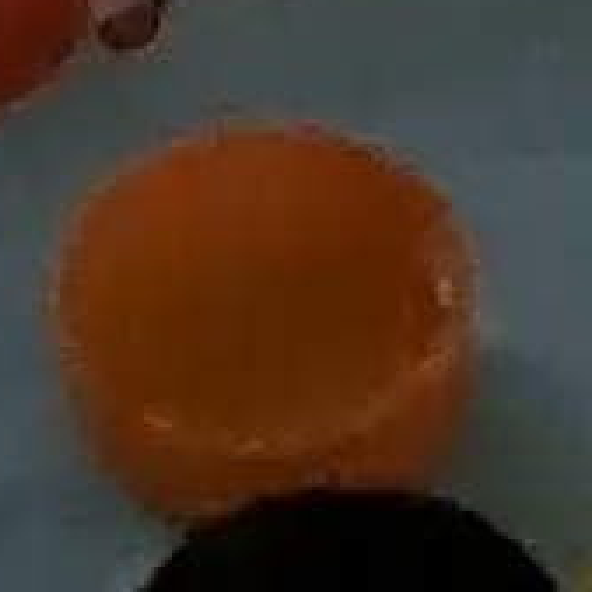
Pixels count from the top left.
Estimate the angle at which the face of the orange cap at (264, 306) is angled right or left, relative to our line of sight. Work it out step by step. Normal (right, down, forward): [0.01, -0.50, -0.87]
Result: 0°
